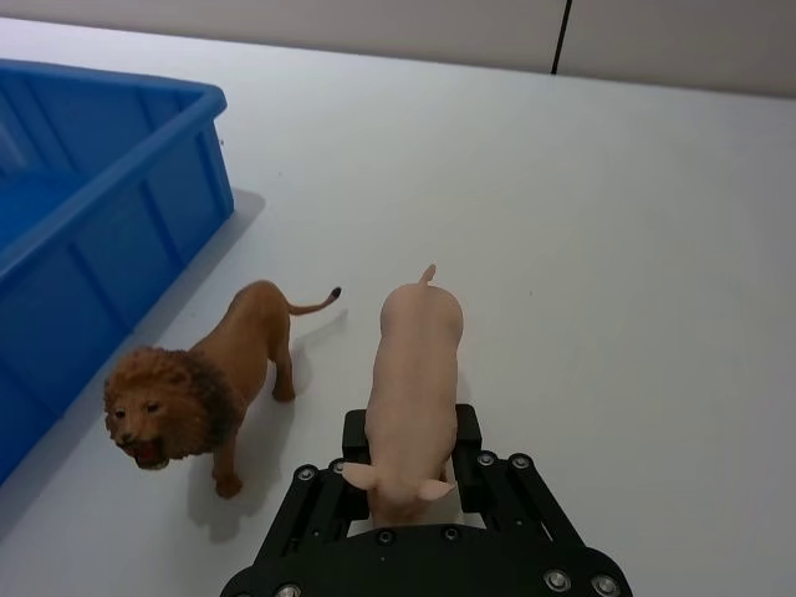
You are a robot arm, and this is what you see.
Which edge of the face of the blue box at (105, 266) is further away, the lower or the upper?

the lower edge

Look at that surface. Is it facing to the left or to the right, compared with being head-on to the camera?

to the right

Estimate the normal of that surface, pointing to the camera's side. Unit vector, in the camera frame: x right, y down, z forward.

(0.96, 0.24, -0.13)

